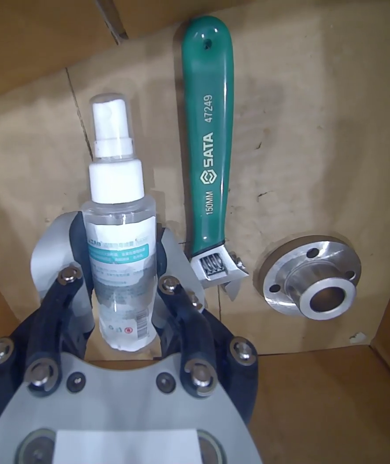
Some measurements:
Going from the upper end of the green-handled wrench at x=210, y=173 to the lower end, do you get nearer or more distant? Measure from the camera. More distant.
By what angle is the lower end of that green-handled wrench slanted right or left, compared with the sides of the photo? Right by 3 degrees.
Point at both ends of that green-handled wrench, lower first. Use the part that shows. x=214, y=298 and x=199, y=17
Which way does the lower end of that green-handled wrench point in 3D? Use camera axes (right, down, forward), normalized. [0.06, 0.89, 0.45]
